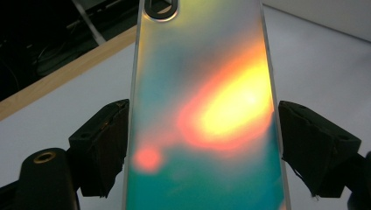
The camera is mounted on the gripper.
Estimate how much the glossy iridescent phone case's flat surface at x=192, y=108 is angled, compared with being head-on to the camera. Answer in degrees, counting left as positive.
-4

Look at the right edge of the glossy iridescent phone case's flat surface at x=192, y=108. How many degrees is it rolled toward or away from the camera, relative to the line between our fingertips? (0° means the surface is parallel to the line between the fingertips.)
away from the camera by 1°

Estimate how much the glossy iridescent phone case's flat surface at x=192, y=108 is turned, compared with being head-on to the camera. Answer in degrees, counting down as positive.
-14

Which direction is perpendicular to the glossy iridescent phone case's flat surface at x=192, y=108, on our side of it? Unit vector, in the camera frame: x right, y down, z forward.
(0.03, -0.27, -0.96)

